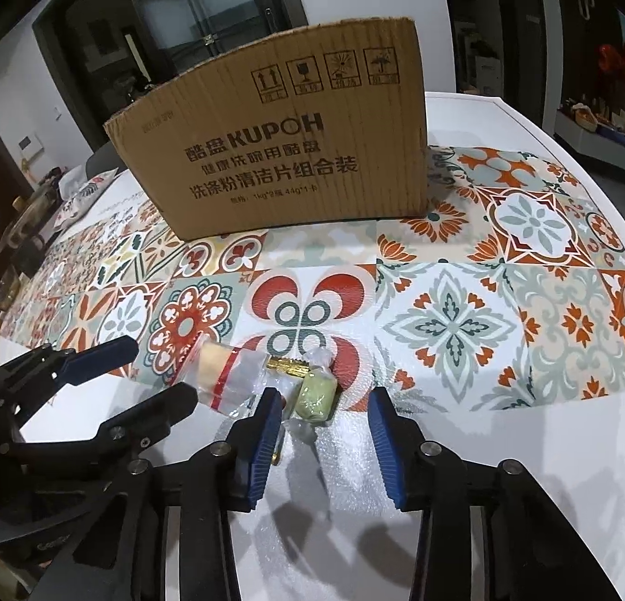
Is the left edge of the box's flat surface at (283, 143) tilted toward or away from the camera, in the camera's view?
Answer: Away
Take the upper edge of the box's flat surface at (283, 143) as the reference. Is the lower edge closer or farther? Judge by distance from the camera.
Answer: Farther
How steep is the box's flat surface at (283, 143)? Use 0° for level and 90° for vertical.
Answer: 87 degrees
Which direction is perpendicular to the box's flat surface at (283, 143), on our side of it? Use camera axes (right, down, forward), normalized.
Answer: [-0.15, 0.84, -0.52]
